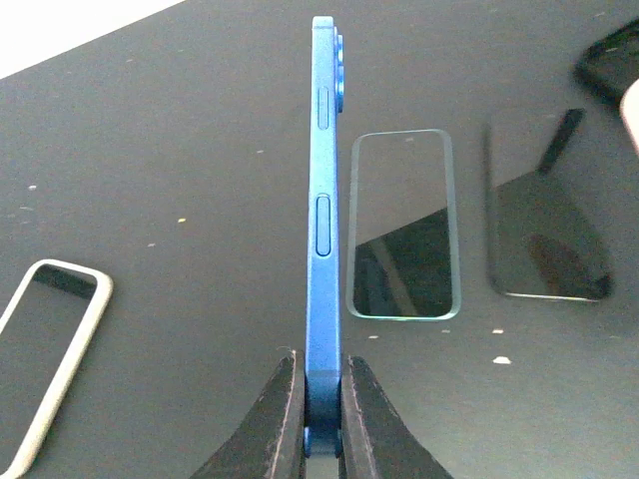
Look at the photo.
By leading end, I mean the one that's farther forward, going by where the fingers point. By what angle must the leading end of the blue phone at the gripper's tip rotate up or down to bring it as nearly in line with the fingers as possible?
turn it down by 39 degrees
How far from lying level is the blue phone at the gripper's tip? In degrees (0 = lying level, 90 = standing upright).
2 degrees
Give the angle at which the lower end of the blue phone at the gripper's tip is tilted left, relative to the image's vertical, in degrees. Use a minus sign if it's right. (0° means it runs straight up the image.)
0
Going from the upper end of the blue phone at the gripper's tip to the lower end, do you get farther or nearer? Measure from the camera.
nearer
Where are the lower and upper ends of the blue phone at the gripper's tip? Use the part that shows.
(322,455) and (325,17)
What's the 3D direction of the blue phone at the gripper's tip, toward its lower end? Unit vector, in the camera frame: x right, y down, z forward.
x=-0.01, y=0.90, z=-0.44
